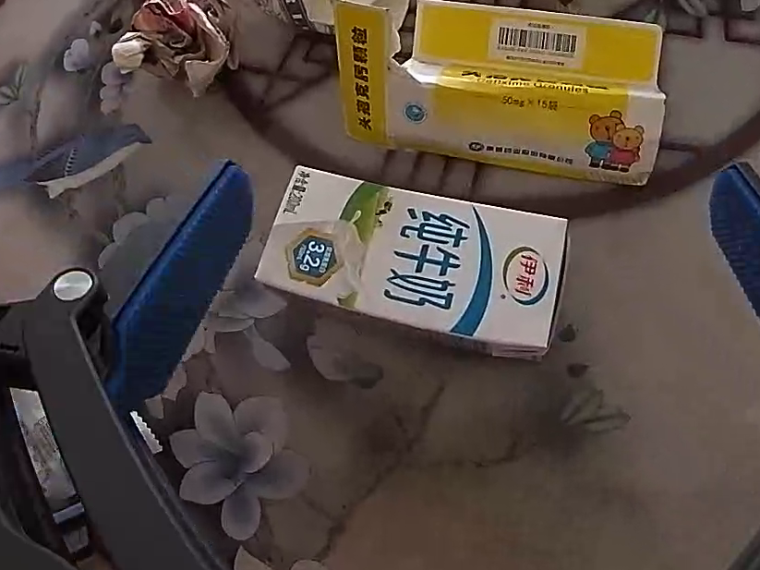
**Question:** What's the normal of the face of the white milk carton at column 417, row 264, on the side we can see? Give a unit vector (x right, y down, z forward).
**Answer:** (-0.20, -0.24, -0.95)

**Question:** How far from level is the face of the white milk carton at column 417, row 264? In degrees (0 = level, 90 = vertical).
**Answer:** 1 degree

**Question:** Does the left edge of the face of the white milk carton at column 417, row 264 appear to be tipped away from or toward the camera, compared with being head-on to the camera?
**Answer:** Away

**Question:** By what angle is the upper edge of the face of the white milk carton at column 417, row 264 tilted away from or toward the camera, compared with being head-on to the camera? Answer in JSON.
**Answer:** {"direction": "away", "degrees": 16}

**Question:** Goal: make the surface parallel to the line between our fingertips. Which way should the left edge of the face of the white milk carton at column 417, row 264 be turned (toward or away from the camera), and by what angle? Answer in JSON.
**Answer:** {"turn": "toward", "degrees": 3}

